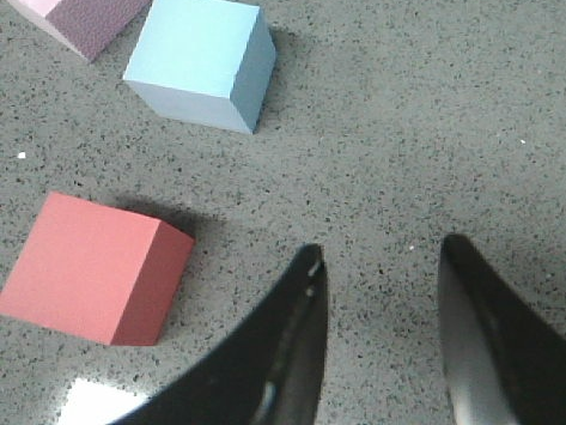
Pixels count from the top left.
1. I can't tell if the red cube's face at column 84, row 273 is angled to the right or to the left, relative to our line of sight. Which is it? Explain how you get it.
Normal (right, down, forward): (-0.16, -0.21, -0.97)
Result: to the left
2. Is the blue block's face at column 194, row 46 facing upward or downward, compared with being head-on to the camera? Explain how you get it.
Normal (right, down, forward): (-0.15, -0.20, -0.97)
Result: upward
